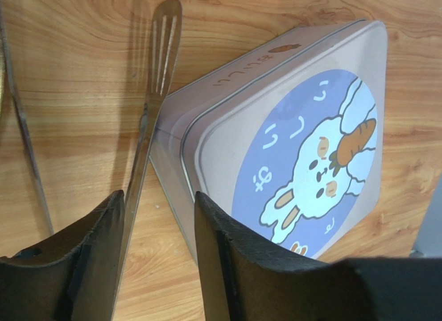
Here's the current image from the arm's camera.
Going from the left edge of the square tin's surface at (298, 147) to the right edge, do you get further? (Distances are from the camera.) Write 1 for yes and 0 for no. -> 1
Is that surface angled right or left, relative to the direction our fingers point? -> Right
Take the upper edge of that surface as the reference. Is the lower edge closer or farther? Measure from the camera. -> Farther
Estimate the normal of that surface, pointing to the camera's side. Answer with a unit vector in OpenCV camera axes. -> x=0.63, y=0.30, z=-0.71
